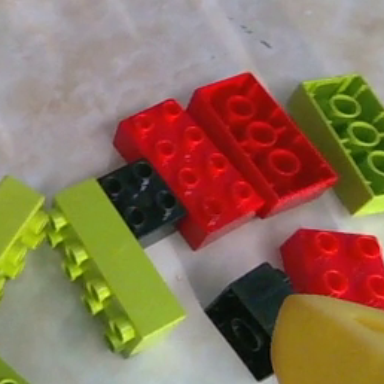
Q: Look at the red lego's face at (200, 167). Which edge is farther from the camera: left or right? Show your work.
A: Normal (right, down, forward): [0.25, -0.44, -0.86]
Result: the right edge
